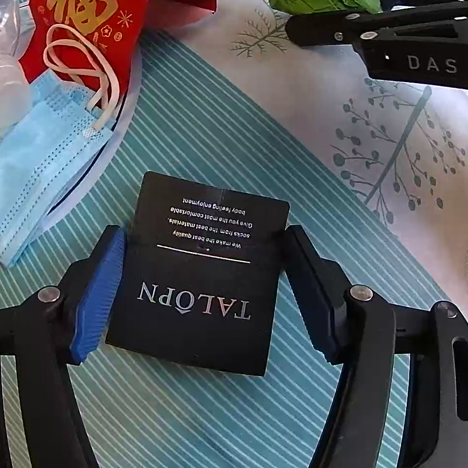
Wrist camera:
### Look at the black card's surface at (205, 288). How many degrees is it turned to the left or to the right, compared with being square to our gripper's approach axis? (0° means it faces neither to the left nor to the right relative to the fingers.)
right by 4°

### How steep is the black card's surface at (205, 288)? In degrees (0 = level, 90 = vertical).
7°

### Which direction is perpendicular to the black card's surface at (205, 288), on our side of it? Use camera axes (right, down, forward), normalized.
(0.17, -0.13, -0.98)

